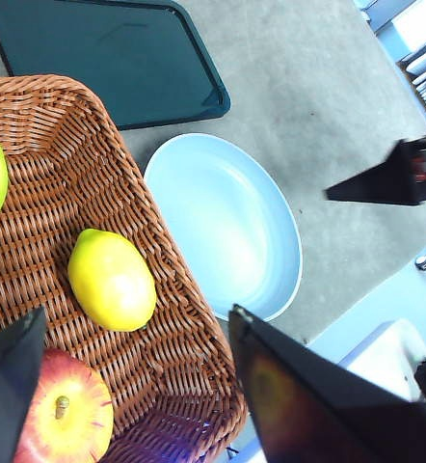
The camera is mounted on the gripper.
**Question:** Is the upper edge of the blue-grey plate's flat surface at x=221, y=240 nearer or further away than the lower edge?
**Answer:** further away

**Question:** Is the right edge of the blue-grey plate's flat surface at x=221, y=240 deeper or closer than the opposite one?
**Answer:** deeper

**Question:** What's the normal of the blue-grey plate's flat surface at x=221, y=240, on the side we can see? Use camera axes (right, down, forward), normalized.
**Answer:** x=0.63, y=-0.35, z=-0.69

